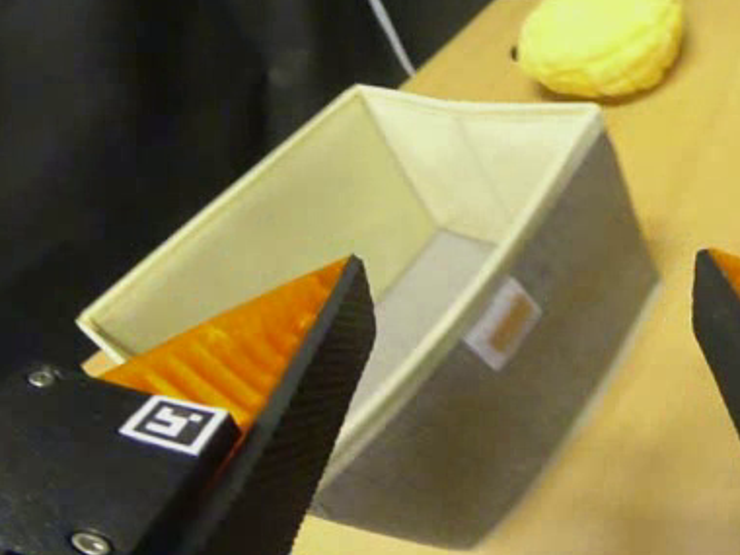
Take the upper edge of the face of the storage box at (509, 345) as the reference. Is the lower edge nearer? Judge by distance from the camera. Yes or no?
no
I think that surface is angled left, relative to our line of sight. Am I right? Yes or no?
no
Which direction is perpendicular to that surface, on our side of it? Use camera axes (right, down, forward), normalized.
(0.65, 0.30, -0.70)
